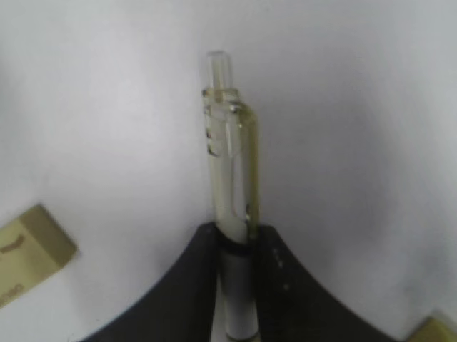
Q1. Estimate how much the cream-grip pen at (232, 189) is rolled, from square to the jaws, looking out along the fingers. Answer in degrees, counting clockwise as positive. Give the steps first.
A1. Ends: upper (222, 50); lower (243, 339)
Axis, lower to upper (right, down, forward): [-0.07, -0.96, -0.28]
Fingers: [0.01, -0.39, 0.92]
Result: -5

